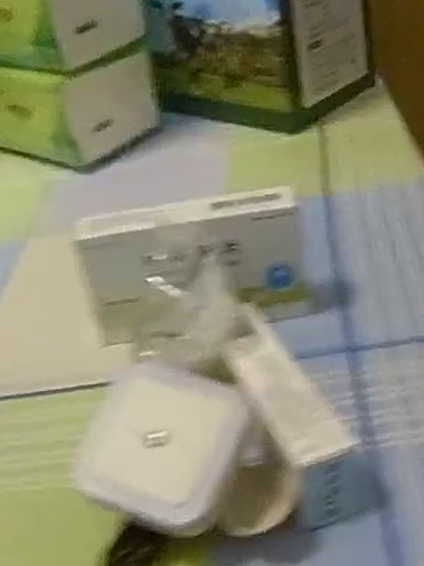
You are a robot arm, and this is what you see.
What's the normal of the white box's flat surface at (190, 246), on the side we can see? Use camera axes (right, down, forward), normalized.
x=0.00, y=0.51, z=-0.86
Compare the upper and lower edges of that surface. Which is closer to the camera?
The upper edge
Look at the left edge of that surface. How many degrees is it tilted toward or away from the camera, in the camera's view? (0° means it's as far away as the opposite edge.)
2 deg away from the camera
